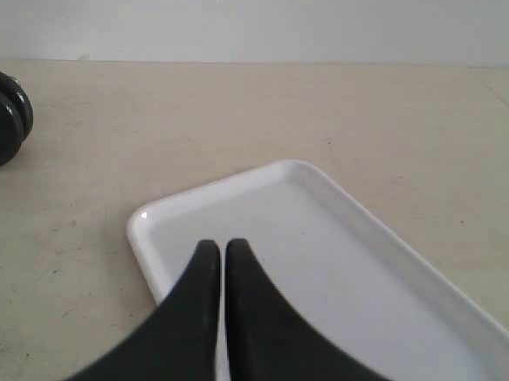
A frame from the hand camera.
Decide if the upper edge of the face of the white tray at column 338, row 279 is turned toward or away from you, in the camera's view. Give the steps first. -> Normal (right, down, forward): x=0.05, y=-0.75, z=-0.66
Result: away from me
